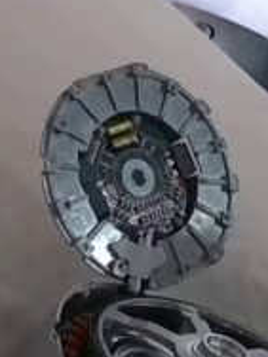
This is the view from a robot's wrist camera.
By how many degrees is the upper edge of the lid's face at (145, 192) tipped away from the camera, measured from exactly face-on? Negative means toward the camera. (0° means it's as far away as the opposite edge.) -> 8
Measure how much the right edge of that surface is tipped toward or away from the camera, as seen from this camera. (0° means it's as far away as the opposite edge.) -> away from the camera by 29°
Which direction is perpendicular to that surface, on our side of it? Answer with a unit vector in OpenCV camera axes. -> x=0.46, y=-0.13, z=-0.88
